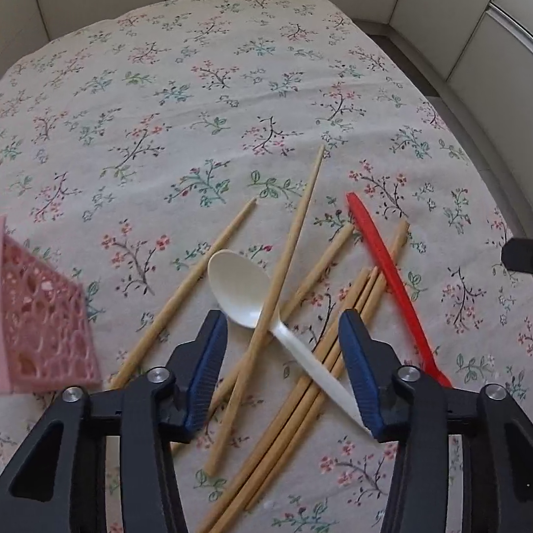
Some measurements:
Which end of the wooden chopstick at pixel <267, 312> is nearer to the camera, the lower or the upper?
Lower

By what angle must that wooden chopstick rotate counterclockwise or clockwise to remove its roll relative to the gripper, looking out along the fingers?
Turn it 23 degrees CCW

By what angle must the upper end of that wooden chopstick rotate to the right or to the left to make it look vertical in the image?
Turn it 19 degrees left

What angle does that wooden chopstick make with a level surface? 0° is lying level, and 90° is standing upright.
1 degree

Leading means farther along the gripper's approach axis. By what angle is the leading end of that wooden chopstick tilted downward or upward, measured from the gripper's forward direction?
50 degrees up

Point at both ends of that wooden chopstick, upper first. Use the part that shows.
<323, 145> and <209, 475>

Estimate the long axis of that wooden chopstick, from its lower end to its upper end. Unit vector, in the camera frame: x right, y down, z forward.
[0.33, -0.89, 0.31]

